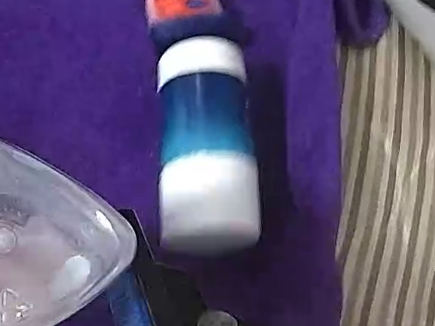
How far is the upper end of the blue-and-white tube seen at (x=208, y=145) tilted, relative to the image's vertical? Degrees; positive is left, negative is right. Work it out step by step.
Ends: upper (x=198, y=36); lower (x=212, y=254)
Result: 4
